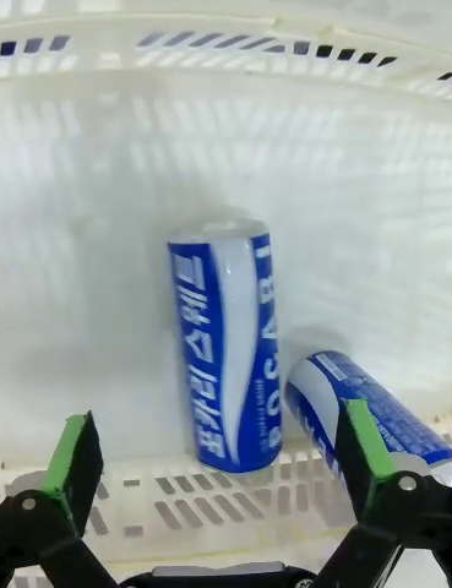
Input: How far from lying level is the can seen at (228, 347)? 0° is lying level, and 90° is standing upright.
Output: 0°
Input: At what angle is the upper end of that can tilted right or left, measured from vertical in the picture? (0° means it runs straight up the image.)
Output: 6° left
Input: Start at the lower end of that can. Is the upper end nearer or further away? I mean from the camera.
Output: nearer
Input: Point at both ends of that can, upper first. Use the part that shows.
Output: (213, 222) and (241, 472)
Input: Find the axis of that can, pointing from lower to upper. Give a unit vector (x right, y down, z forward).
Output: [-0.11, -0.96, -0.27]
